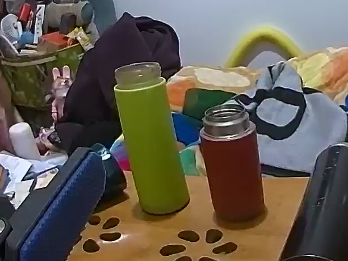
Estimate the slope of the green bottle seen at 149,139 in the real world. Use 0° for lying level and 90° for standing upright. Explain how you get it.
Ends: upper 136,63; lower 166,214
Axis, lower to upper (right, down, forward): [-0.16, -0.94, -0.32]
Up: [-0.15, -0.92, -0.35]
Result: 88°.
